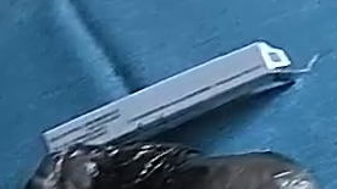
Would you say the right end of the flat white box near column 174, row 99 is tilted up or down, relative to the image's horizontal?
up
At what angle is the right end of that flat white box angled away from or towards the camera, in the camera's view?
1 degree away
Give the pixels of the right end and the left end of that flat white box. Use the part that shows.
column 306, row 51 and column 44, row 150
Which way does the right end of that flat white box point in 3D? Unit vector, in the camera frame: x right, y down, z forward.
(0.94, -0.35, 0.01)
